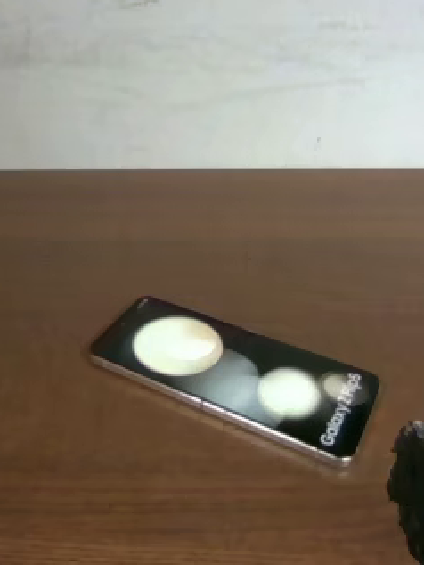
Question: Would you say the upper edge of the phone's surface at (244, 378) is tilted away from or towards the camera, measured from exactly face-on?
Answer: away

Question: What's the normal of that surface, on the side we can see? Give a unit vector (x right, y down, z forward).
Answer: [0.03, -0.83, -0.56]

